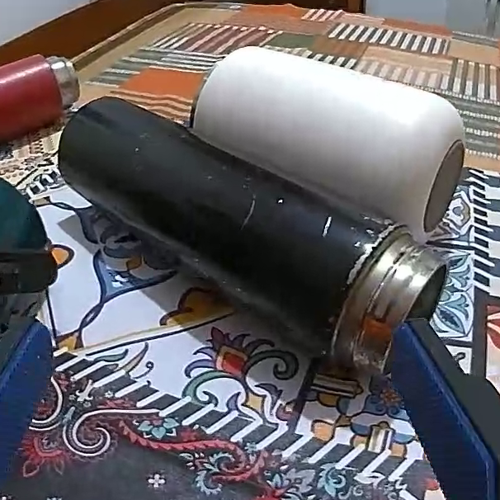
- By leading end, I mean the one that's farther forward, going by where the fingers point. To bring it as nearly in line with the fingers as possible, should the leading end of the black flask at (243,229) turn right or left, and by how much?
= Turn it 46 degrees right
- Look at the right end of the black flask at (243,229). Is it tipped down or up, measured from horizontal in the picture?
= Down
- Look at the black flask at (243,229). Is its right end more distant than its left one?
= No
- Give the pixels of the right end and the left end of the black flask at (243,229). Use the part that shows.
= (422,331) and (65,125)
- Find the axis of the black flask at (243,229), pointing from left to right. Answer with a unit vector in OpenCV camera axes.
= x=0.73, y=0.44, z=-0.51
